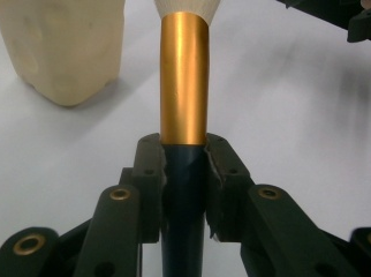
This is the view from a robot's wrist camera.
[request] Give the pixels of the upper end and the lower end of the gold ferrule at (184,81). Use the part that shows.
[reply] (184,12) and (184,144)
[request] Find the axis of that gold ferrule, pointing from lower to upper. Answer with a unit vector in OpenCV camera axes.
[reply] (0.00, -1.00, -0.06)
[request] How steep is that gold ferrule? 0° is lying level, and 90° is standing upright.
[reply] 40°.
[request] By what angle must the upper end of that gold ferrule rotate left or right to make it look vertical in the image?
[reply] 0°.
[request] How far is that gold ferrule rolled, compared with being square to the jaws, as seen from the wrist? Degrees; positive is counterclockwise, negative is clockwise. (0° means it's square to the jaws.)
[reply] 0
